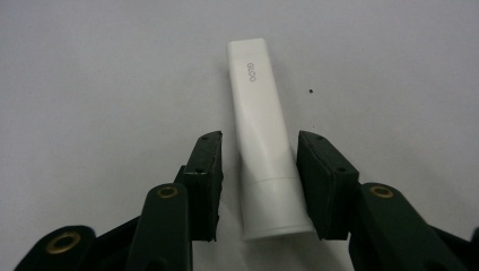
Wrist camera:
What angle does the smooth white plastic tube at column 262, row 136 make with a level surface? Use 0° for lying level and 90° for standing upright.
2 degrees
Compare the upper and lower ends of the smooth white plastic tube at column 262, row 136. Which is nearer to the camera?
Lower
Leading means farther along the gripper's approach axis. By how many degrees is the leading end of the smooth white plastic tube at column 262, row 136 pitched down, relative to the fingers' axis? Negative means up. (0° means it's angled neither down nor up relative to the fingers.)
-45
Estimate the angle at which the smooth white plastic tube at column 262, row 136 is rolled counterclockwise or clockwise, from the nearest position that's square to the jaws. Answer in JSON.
{"direction": "counterclockwise", "degrees": 11}
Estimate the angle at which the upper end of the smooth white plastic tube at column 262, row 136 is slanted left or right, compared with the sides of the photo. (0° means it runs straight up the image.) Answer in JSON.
{"direction": "left", "degrees": 11}
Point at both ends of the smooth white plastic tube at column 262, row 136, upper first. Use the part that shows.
column 242, row 39 and column 281, row 235
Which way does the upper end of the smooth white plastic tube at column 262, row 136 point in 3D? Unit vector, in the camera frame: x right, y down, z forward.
(-0.14, -0.88, 0.45)
